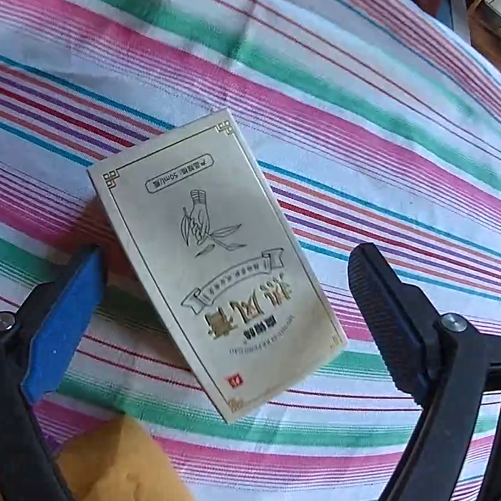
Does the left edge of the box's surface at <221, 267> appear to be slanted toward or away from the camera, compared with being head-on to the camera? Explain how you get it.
Normal (right, down, forward): x=0.28, y=0.01, z=-0.96
Result: toward
